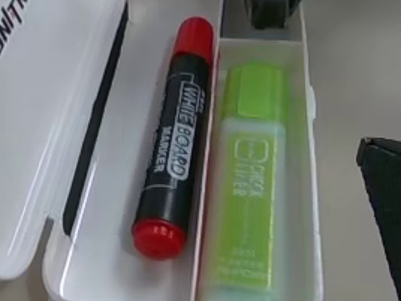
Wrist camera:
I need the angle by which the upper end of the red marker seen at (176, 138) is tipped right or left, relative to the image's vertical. Right by 10°
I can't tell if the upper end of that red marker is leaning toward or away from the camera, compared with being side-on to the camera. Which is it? Away
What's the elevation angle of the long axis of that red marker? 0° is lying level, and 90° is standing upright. 0°
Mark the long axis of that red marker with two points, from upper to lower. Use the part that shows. (197, 17) and (155, 259)
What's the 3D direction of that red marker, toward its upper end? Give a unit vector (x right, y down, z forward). x=0.10, y=-0.75, z=0.65
